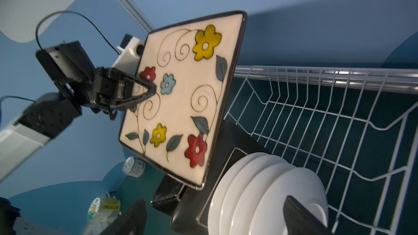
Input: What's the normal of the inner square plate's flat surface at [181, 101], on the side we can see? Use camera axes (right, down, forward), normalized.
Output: (-0.50, -0.18, -0.85)
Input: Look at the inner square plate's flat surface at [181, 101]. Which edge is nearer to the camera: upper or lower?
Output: lower
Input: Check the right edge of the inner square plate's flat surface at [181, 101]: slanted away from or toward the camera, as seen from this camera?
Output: toward
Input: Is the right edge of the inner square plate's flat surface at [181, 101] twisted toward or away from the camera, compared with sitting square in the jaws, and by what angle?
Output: 29° toward
